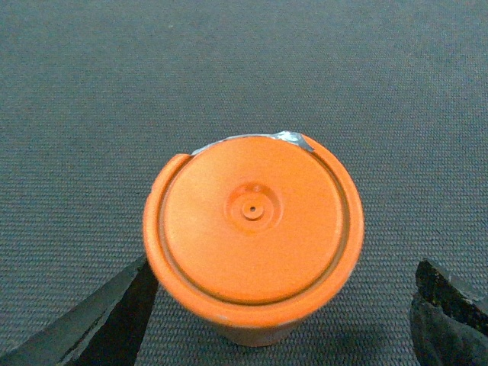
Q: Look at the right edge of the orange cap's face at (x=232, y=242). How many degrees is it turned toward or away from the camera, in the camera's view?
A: 5° toward the camera.
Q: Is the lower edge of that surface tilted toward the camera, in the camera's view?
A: Yep.
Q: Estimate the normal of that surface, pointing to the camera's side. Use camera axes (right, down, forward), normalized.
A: x=-0.05, y=-0.38, z=-0.92
